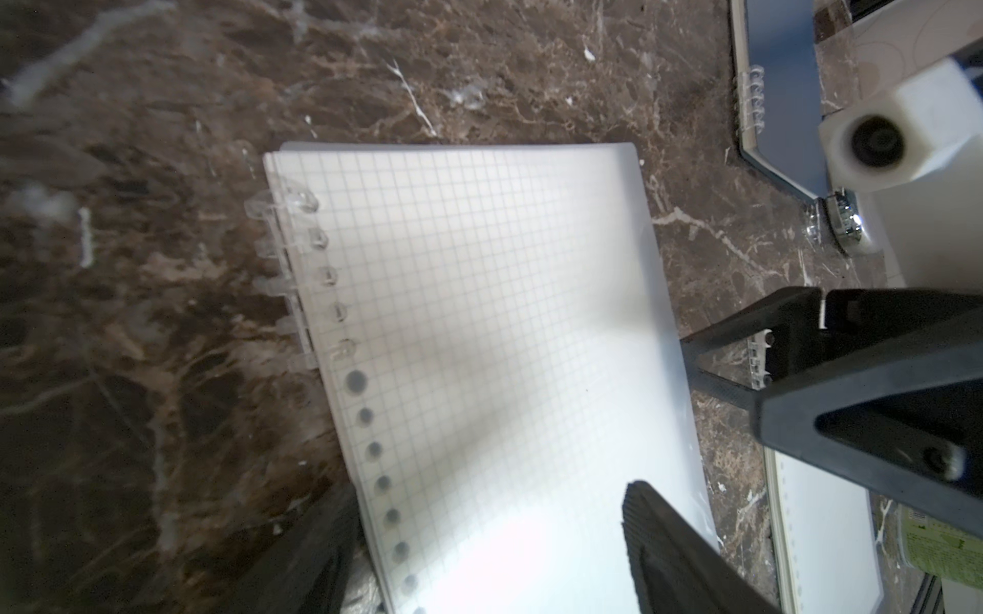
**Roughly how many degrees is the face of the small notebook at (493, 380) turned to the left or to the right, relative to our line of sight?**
To the right by 32°

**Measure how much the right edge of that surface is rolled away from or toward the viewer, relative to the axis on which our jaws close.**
Away from the viewer by 31°

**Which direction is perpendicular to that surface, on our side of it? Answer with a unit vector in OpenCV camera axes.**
x=0.52, y=-0.09, z=-0.85

